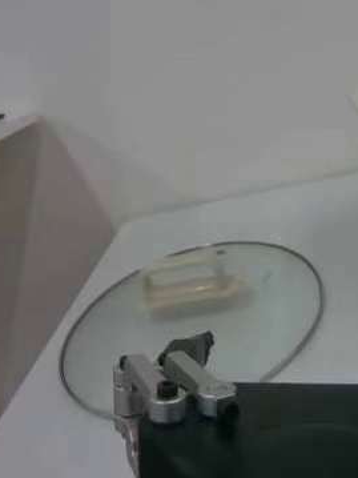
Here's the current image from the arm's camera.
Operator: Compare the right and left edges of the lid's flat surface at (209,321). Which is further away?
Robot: The left edge.
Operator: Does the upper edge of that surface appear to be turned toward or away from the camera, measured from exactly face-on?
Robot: Away.
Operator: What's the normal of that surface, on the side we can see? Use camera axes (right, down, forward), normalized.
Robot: x=-0.29, y=-0.85, z=-0.44
